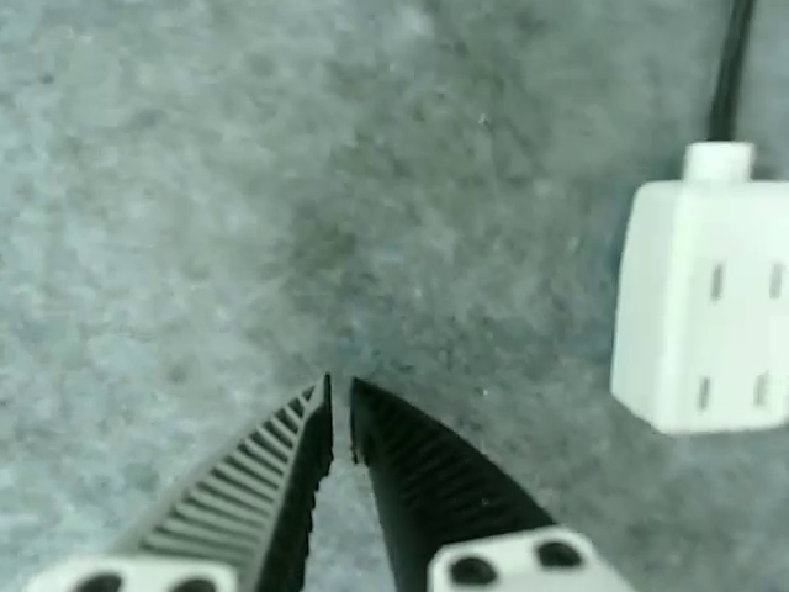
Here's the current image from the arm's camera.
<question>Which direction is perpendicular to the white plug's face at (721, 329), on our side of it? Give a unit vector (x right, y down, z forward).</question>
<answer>x=0.06, y=0.16, z=-0.99</answer>
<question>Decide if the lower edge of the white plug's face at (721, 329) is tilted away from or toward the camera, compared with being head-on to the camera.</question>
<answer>Away</answer>
